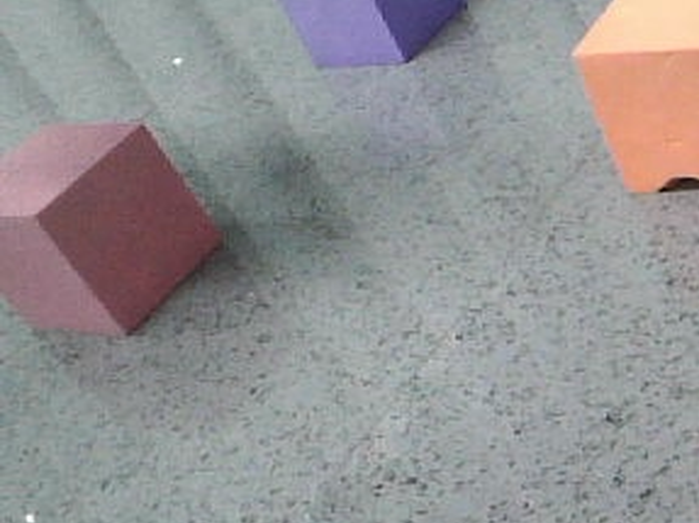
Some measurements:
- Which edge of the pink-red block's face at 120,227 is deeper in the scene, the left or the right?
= right
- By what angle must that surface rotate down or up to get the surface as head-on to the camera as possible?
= turn it up by 3°
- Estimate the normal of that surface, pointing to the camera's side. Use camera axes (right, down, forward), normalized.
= (0.71, 0.06, -0.71)
